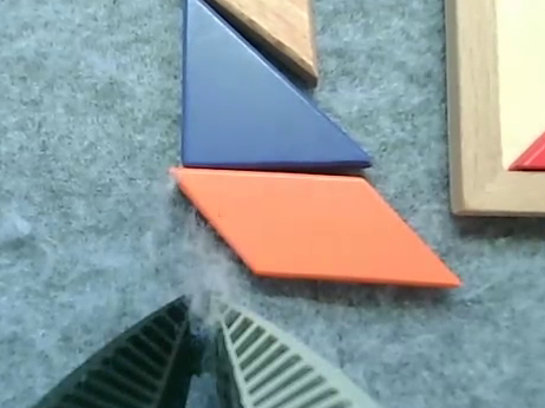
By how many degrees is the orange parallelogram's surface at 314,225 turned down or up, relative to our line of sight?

up by 7 deg

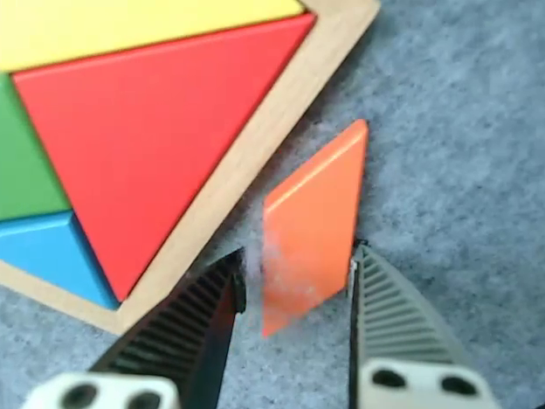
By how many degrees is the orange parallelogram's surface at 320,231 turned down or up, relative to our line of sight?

down by 30 deg

